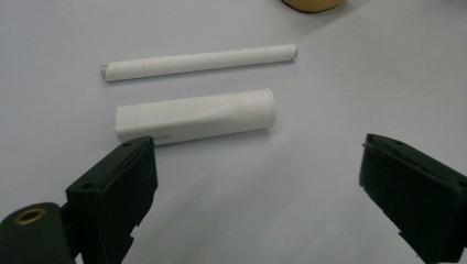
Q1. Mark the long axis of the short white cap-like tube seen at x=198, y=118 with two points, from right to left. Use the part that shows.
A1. x=274, y=110 and x=115, y=126

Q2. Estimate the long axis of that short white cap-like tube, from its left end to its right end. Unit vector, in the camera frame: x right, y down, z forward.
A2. x=0.98, y=-0.10, z=0.15

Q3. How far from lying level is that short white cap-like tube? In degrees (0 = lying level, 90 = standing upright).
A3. 0°

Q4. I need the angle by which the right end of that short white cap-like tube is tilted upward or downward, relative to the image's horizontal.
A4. 5° upward

